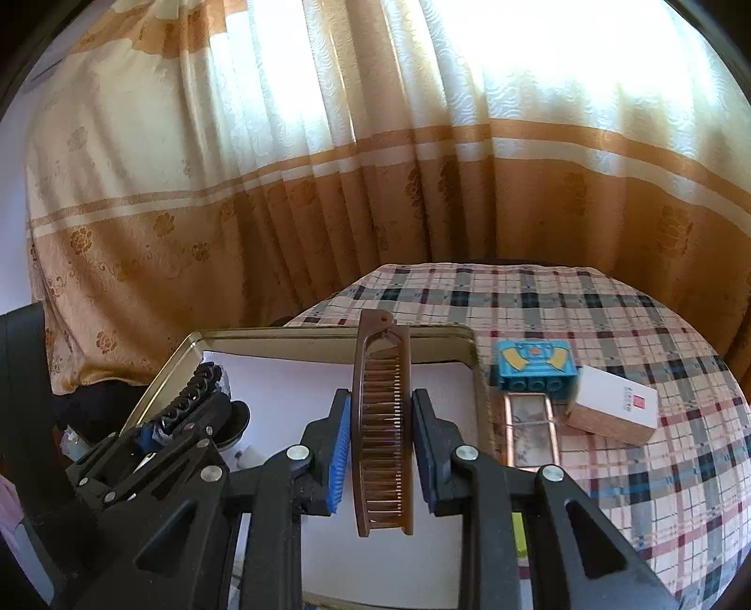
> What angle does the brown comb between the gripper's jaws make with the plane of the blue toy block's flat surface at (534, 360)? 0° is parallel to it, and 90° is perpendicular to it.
27°
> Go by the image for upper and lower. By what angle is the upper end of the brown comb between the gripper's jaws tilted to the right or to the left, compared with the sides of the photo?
right by 1°
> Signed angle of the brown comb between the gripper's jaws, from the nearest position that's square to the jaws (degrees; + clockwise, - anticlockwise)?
1
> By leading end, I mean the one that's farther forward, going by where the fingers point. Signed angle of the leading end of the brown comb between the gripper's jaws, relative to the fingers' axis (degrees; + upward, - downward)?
51
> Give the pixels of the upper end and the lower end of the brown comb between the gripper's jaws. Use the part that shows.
(384, 309) and (381, 537)
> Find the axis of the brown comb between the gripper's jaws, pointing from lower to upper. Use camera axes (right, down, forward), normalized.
[0.02, -0.88, 0.47]
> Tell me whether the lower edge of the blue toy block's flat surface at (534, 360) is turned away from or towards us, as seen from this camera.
towards
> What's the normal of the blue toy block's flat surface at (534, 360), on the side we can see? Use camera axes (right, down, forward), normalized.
[-0.20, -0.81, -0.55]
